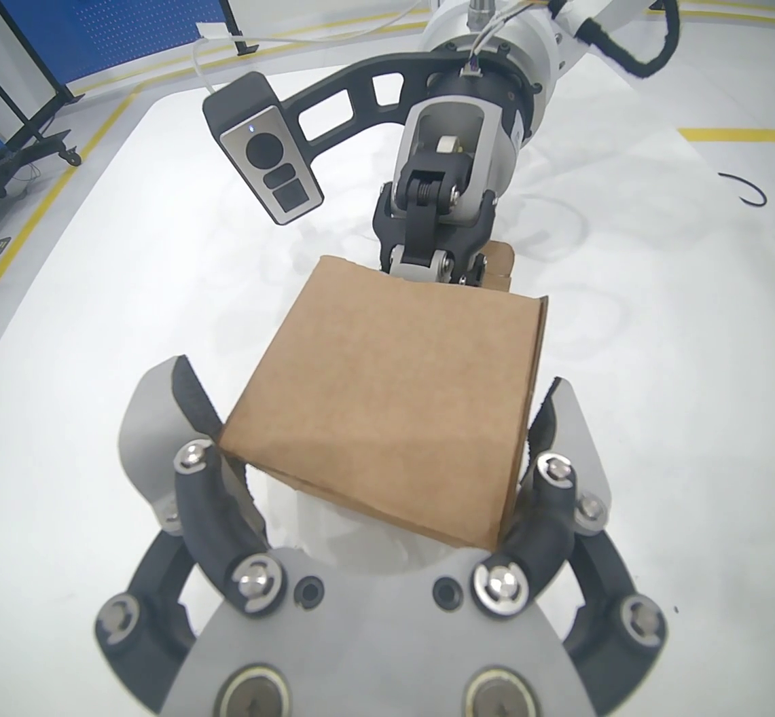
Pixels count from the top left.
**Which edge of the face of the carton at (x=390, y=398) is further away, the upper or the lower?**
the upper edge

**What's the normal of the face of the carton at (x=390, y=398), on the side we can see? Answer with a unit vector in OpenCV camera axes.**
(-0.05, -0.46, -0.89)

